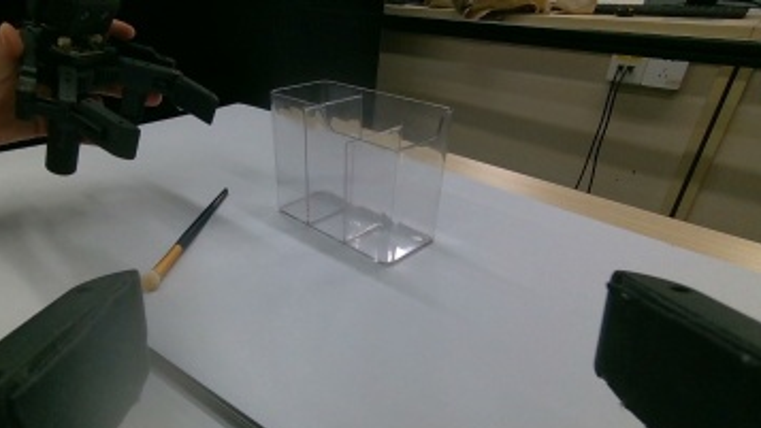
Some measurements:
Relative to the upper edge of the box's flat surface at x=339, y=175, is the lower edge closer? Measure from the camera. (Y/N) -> N
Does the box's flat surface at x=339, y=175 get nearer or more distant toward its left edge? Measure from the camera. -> More distant
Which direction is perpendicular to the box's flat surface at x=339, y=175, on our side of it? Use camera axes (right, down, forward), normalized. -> [-0.67, 0.30, -0.68]
